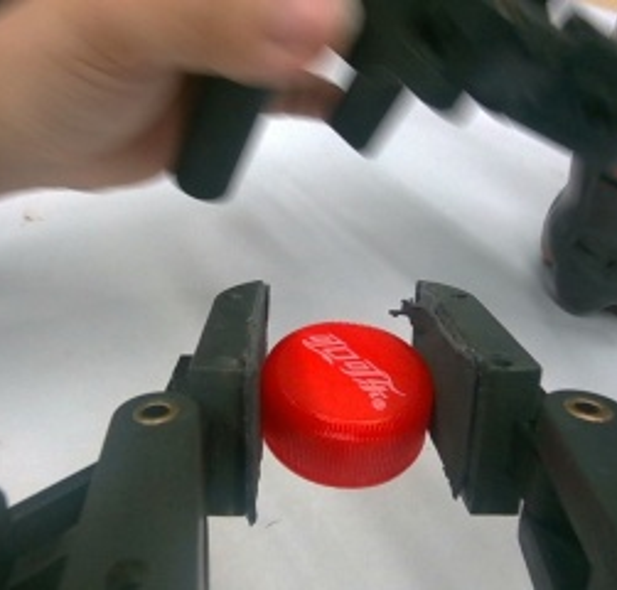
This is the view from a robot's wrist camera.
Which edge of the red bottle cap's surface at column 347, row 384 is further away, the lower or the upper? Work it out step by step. Normal (right, down, forward): x=0.06, y=-0.80, z=-0.60
Result: upper
